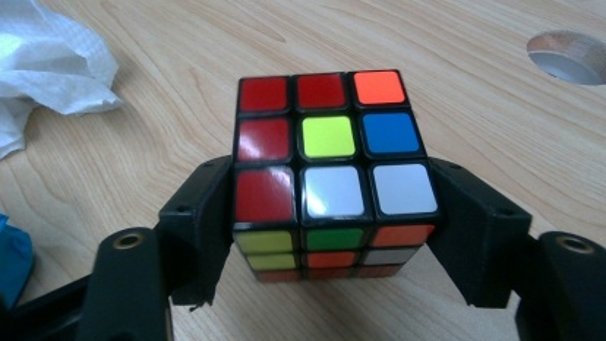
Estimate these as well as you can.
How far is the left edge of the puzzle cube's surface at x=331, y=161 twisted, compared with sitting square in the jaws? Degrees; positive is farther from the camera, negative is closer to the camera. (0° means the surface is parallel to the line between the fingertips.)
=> 3
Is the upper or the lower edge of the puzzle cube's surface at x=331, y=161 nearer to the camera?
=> The lower edge
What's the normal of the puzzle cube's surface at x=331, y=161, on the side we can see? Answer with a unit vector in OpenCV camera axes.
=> [-0.01, -0.53, -0.85]
